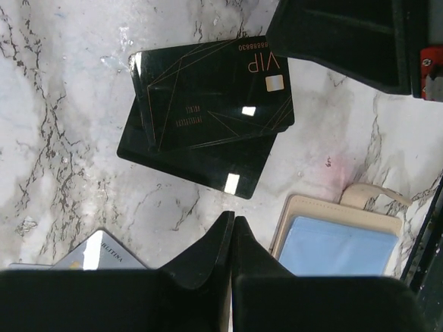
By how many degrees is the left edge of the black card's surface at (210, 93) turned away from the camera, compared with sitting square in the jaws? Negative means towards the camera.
-16
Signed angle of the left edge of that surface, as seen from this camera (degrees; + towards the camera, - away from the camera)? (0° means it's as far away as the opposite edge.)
10
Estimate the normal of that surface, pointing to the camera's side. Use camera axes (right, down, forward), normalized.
[0.20, 0.17, -0.96]
